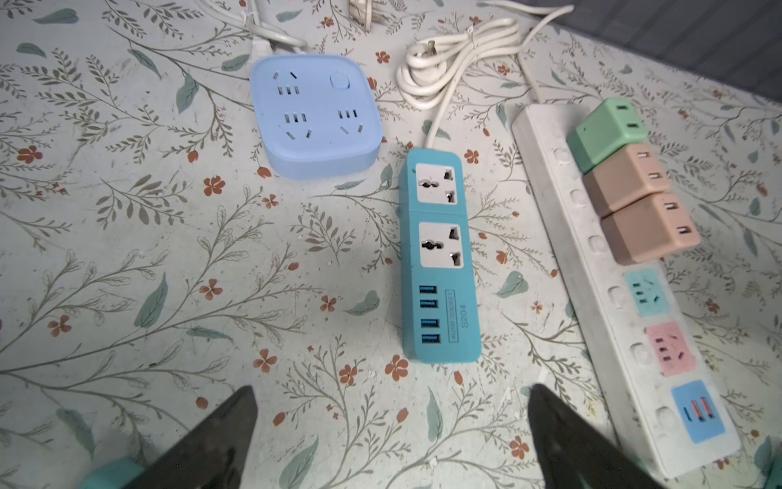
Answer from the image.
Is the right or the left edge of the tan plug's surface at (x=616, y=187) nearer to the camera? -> Right.
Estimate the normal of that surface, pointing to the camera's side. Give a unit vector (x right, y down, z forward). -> (-0.97, 0.12, -0.22)
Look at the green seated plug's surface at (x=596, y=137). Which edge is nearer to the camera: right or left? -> Right.
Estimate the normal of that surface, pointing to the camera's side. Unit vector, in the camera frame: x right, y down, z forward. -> (-0.97, 0.12, -0.20)
